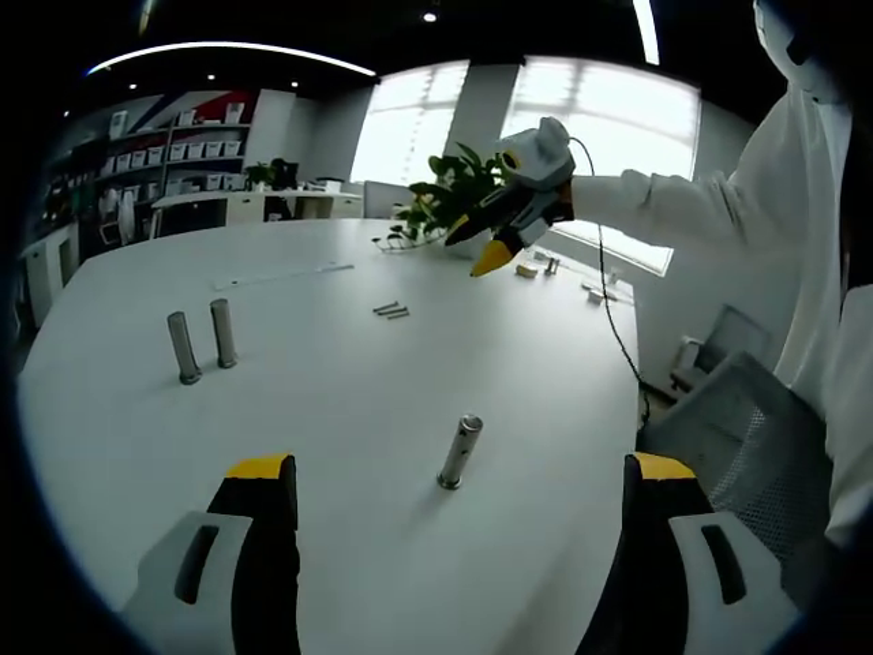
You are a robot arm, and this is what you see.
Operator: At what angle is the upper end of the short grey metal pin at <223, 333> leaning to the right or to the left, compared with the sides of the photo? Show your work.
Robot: Ends: upper <218, 299>; lower <229, 367>
Result: 9 degrees left
